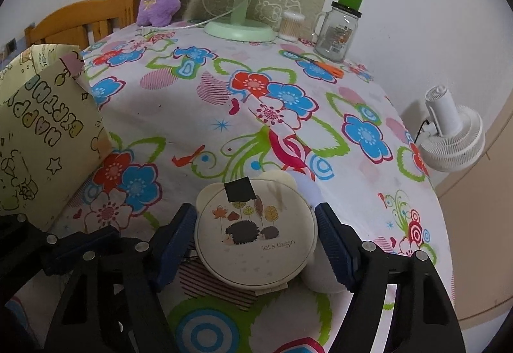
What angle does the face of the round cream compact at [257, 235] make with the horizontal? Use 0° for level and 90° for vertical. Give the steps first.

Normal (right, down, forward): x=-0.08, y=-0.59, z=-0.80
Up: x=0.19, y=-0.55, z=-0.81
Result: 16°

